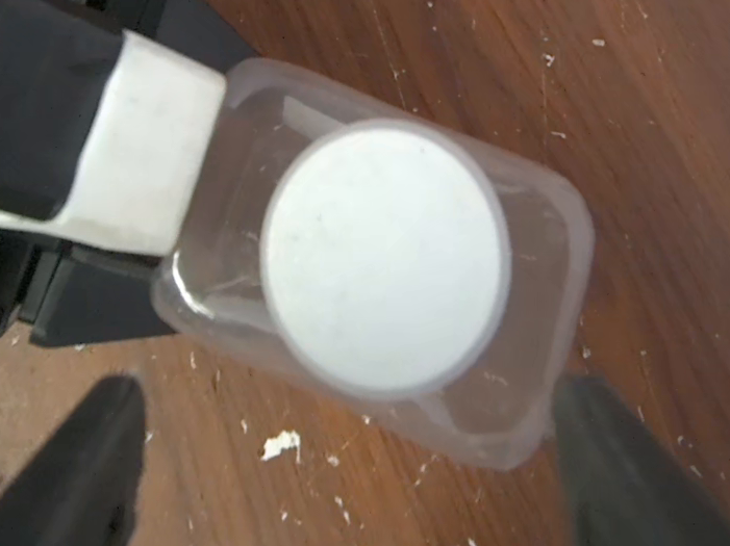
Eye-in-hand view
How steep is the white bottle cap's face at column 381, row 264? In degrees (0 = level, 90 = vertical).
7°
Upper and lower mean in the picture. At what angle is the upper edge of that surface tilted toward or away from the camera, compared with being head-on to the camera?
7° toward
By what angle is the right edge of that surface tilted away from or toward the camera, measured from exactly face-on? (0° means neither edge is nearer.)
7° away
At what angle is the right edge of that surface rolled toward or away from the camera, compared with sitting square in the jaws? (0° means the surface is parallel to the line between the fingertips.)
2° away
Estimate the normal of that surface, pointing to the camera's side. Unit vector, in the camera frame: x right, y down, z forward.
(0.10, 0.12, -0.99)
